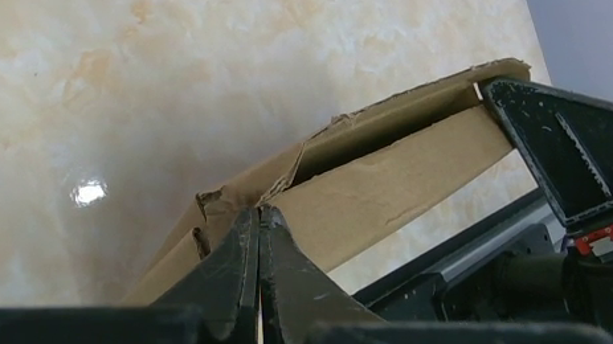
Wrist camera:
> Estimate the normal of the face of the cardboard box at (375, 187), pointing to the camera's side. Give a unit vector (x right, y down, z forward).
x=0.62, y=-0.38, z=-0.69
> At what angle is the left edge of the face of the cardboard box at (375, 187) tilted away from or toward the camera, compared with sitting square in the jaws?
34° toward
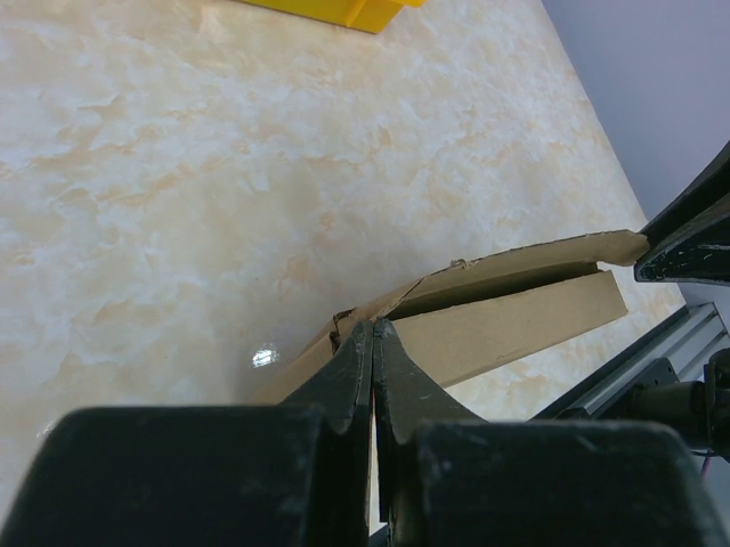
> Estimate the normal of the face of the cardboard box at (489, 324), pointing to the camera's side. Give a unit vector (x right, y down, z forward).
x=0.54, y=-0.15, z=-0.83
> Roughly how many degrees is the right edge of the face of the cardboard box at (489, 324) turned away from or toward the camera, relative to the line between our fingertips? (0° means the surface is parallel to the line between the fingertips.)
35° away
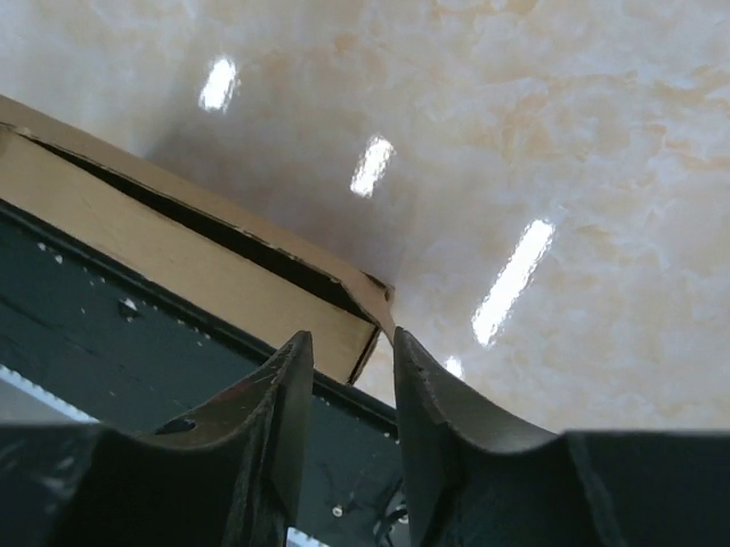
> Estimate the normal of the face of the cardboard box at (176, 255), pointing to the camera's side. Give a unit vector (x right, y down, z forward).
x=-0.12, y=0.17, z=-0.98
